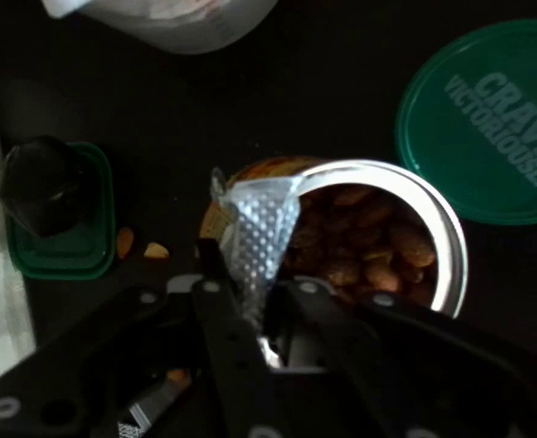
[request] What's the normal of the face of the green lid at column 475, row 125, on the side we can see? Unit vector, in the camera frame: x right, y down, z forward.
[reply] (-0.17, 0.02, -0.99)
